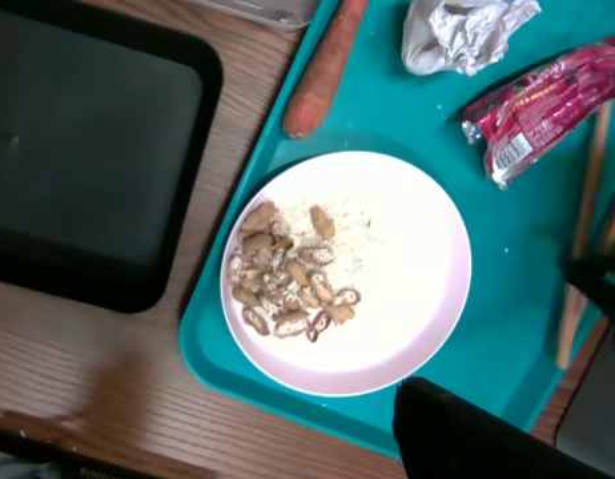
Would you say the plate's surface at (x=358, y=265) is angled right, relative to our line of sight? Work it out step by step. Normal (right, down, forward): (0.31, 0.20, -0.93)
Result: yes
